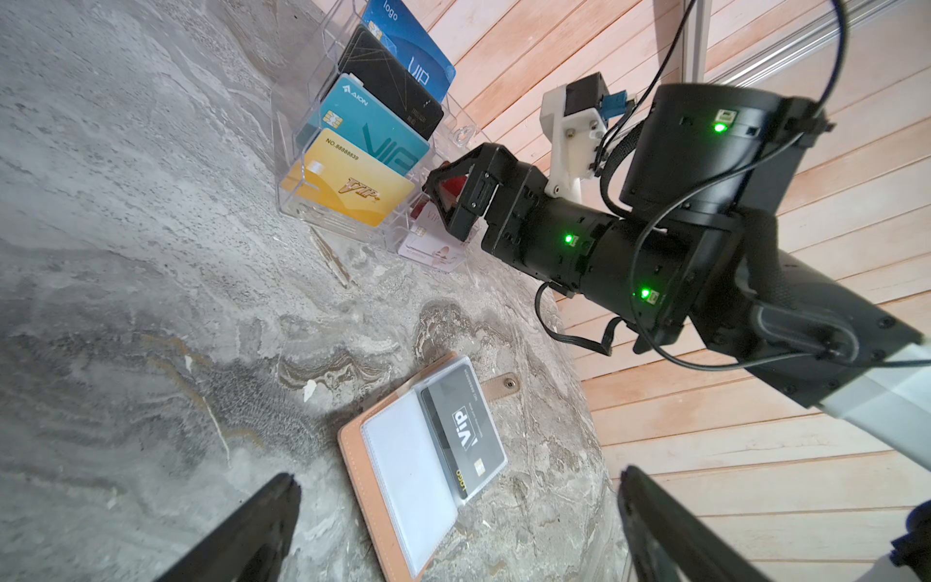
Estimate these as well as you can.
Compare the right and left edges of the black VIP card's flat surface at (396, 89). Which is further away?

Right

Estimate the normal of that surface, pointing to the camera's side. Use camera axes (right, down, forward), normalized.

[0.75, 0.30, -0.59]

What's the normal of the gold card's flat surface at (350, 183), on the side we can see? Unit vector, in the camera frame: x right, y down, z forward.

[0.40, 0.81, -0.42]

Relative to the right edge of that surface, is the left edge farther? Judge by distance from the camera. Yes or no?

No

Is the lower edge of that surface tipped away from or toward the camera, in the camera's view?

Away

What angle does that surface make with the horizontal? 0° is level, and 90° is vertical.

76°

